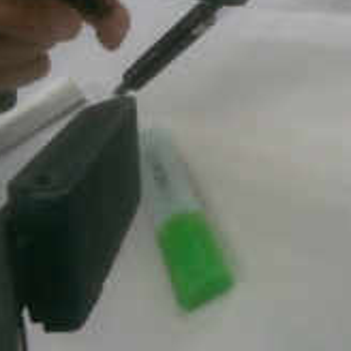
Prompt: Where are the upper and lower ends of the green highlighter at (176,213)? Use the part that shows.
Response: (147,129) and (207,302)

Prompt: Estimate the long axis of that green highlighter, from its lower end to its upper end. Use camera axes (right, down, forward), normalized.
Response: x=-0.24, y=-0.61, z=0.76

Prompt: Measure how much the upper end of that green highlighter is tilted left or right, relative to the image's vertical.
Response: Left by 19°.

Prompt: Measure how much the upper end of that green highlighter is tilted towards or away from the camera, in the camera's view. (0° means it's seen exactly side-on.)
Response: Away from the camera by 47°.

